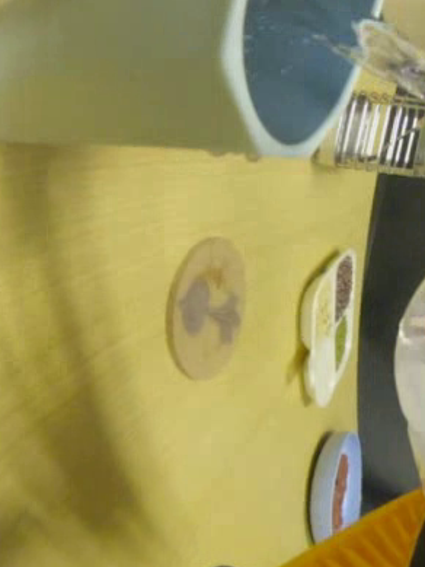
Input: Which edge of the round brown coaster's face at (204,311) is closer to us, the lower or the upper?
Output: upper
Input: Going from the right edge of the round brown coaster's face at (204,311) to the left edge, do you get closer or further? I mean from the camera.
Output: closer
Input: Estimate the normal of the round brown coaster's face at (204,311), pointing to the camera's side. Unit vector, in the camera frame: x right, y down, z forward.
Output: (0.84, 0.07, -0.54)
